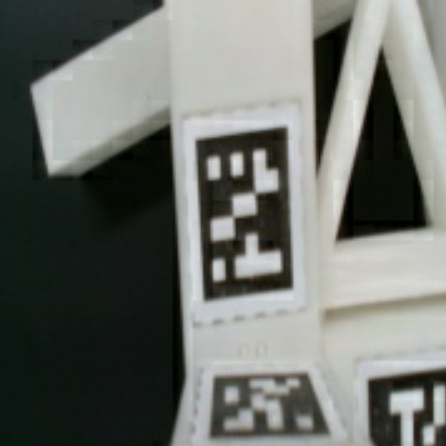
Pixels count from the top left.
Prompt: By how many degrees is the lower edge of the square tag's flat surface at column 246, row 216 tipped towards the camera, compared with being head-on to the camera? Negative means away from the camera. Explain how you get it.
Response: Normal (right, down, forward): (-0.04, -0.03, -1.00)
Result: 2

